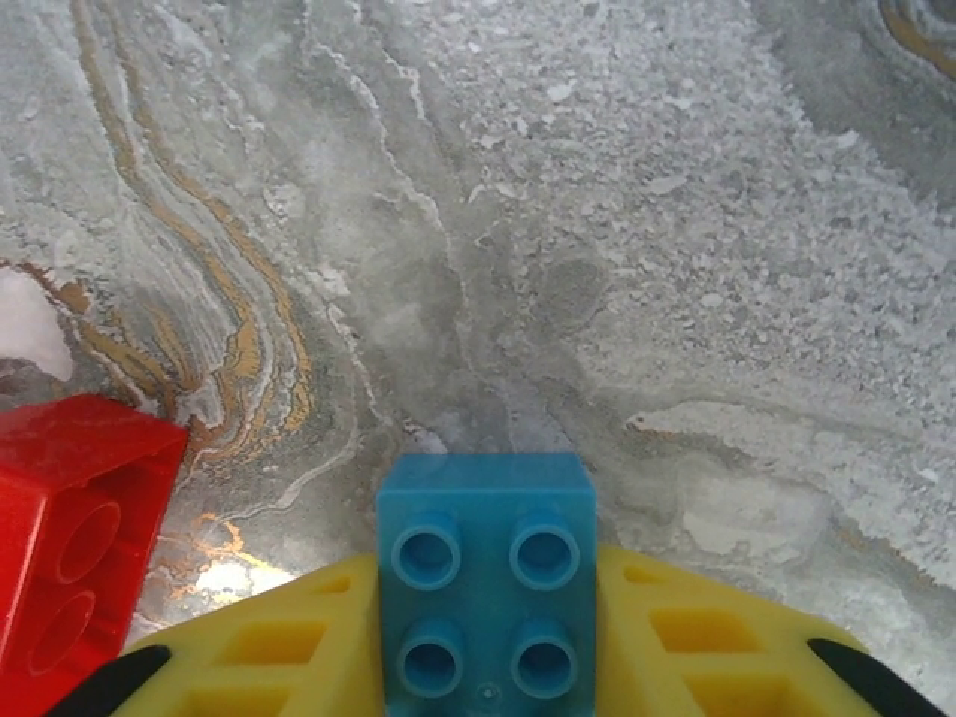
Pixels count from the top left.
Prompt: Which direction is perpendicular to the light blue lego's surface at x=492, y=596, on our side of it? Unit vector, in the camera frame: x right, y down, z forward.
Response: x=-0.01, y=0.05, z=-1.00

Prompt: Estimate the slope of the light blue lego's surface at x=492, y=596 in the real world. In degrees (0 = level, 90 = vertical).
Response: 4°

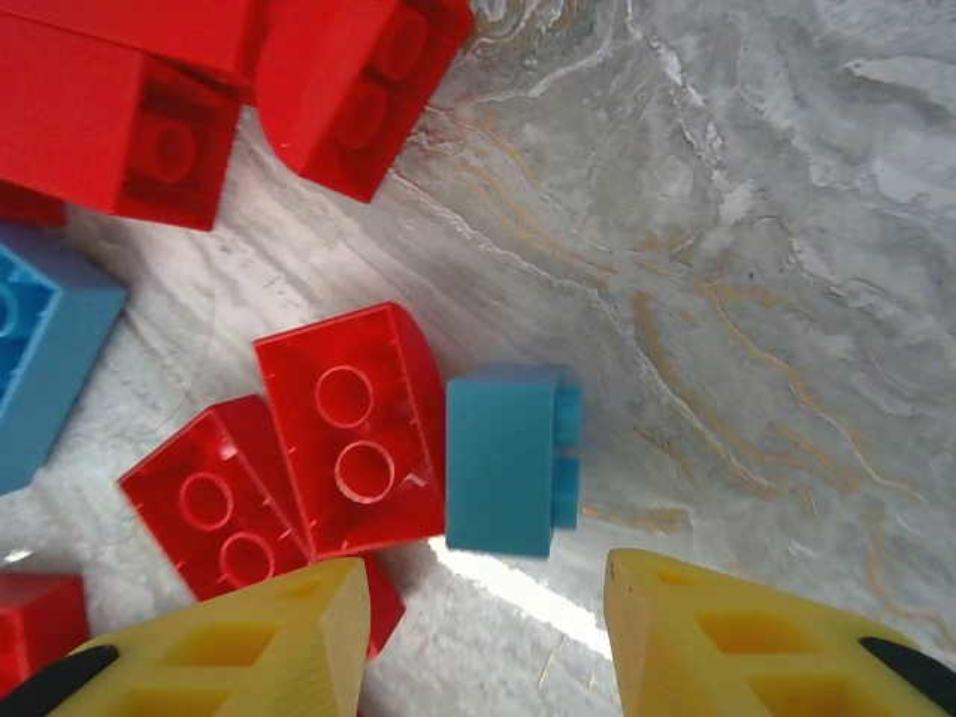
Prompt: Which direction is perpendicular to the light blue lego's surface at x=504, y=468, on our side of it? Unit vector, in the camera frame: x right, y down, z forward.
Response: x=-0.21, y=0.07, z=-0.97

